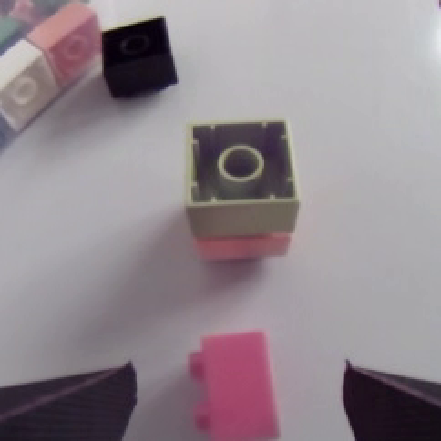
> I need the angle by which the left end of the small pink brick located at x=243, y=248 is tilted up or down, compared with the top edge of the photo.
4 degrees down
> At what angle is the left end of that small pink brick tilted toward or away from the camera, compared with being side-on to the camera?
5 degrees away
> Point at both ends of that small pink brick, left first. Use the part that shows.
x=196, y=251 and x=291, y=244
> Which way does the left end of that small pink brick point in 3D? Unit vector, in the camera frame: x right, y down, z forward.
[-0.99, 0.08, 0.14]
